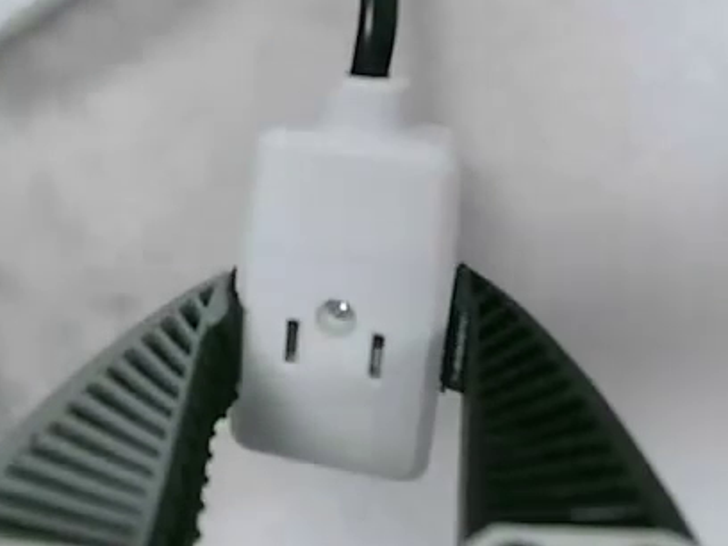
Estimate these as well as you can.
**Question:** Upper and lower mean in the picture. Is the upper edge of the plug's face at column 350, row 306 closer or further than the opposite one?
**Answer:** Closer

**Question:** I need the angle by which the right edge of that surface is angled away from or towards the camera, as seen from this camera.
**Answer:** Towards by 7 degrees

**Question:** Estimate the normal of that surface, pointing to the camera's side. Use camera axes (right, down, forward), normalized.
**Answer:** [-0.11, 0.21, -0.97]

